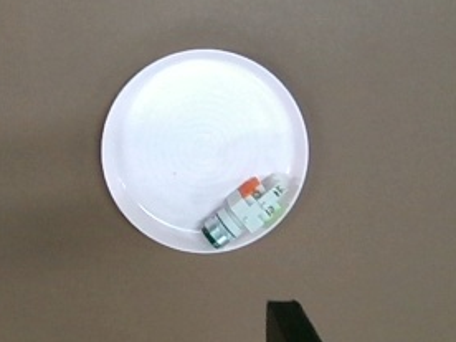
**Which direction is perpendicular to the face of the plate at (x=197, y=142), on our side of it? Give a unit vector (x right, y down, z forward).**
x=0.10, y=0.20, z=-0.97

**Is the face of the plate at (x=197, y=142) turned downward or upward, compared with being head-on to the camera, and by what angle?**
9 degrees down

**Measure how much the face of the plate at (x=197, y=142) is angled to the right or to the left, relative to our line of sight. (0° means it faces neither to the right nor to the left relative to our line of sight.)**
3 degrees right

